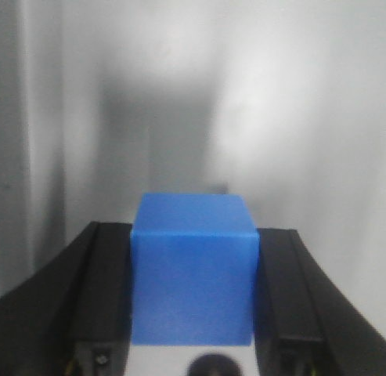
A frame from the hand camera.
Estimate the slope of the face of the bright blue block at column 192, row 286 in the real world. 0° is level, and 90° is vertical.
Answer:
4 deg
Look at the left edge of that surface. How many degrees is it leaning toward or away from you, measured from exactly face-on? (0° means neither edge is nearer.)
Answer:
toward by 3 deg
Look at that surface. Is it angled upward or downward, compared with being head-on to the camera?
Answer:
down
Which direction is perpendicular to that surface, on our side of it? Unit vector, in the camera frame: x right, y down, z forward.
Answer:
x=0.04, y=0.32, z=-0.95
